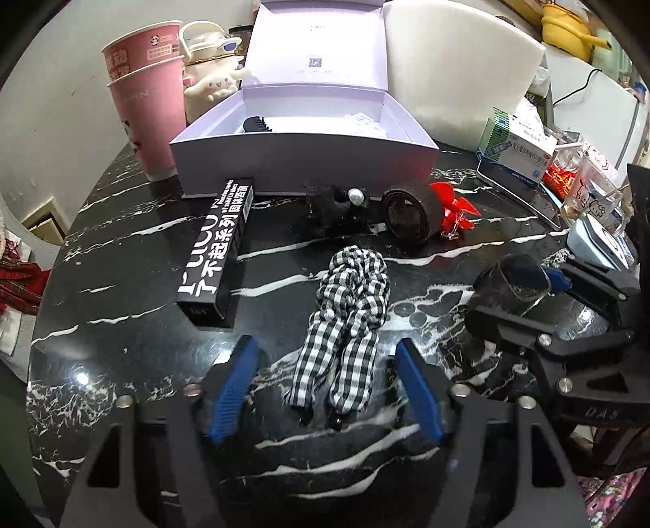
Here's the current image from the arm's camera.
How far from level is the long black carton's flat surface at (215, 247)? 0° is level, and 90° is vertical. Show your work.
Normal (right, down, forward): [0.06, -0.62, -0.78]
Up: [0.05, -0.63, -0.78]
Result: 0 degrees
